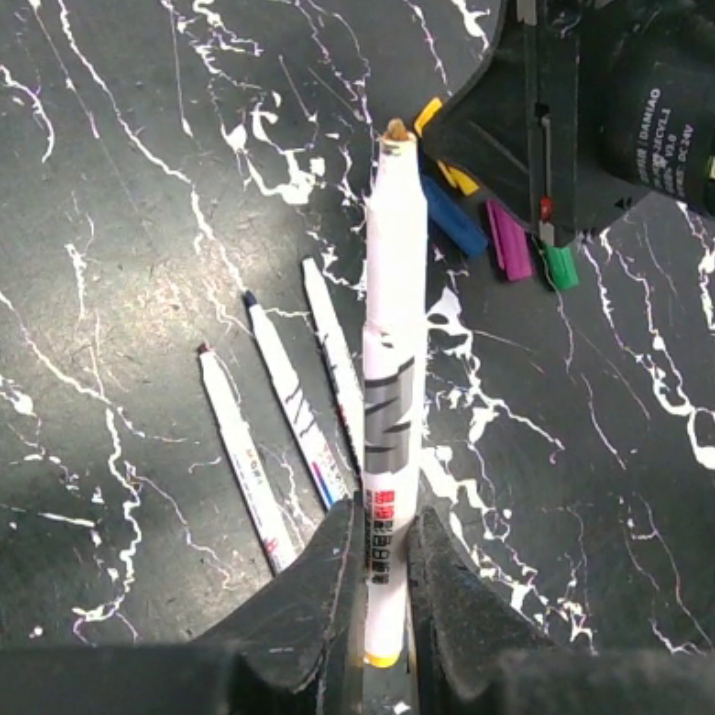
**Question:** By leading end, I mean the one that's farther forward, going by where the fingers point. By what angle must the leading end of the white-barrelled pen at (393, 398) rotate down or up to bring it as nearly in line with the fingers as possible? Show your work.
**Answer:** Ends: upper (402, 121); lower (384, 666)
Axis, lower to upper (right, down, forward): (0.00, -0.87, -0.50)
Fingers: (0.04, -0.70, 0.71)
Result: Turn it down by 75°

